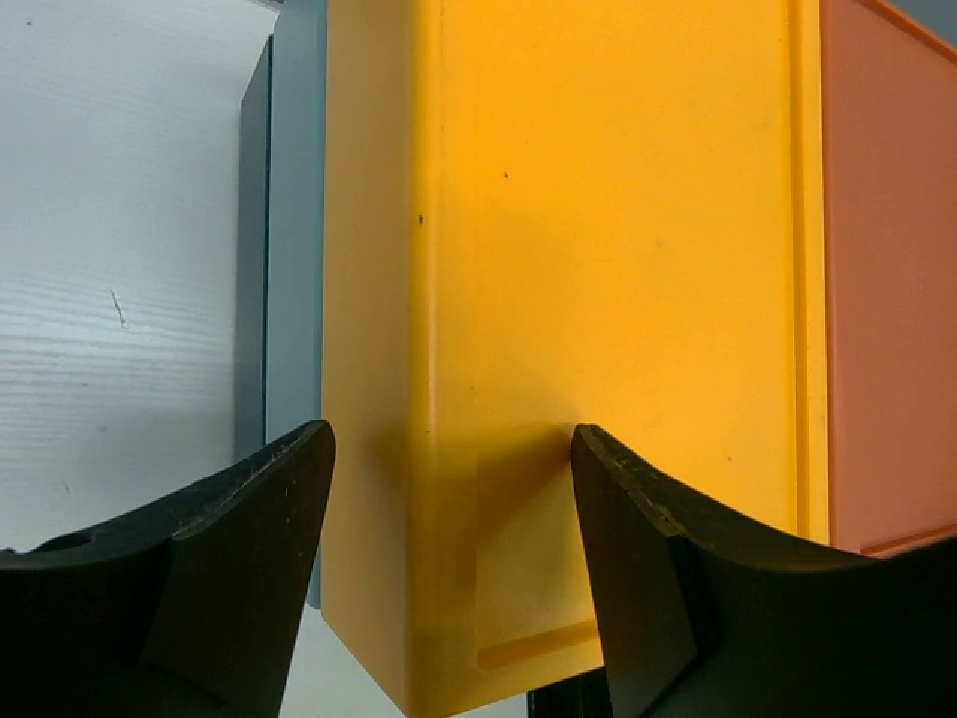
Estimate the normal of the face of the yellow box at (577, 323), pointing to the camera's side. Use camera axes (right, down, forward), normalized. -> x=0.53, y=-0.06, z=-0.85
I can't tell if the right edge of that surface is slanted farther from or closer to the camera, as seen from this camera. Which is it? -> Farther from the camera.
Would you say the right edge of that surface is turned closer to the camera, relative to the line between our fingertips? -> No.
